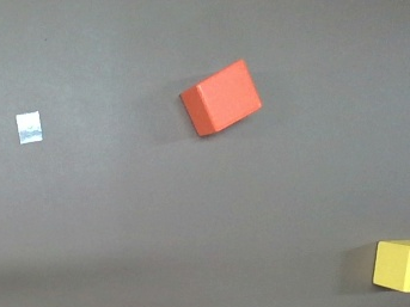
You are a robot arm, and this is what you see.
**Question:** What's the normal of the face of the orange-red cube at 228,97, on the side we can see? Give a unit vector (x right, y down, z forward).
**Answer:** [0.34, -0.01, -0.94]

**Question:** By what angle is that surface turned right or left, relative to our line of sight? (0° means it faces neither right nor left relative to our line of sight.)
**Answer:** right by 22 deg

